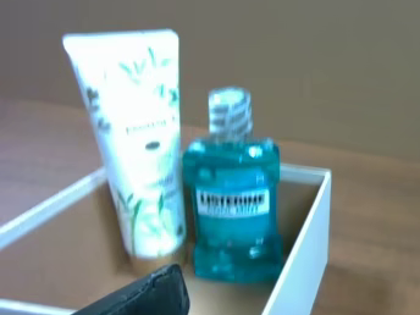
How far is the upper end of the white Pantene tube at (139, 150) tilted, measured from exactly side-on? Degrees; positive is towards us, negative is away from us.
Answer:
21
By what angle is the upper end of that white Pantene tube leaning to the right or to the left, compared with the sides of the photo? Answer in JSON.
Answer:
{"direction": "left", "degrees": 10}
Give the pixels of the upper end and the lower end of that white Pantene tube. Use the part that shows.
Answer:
(118, 31) and (159, 266)
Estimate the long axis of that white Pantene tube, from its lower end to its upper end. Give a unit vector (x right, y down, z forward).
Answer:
[-0.10, -0.93, -0.36]
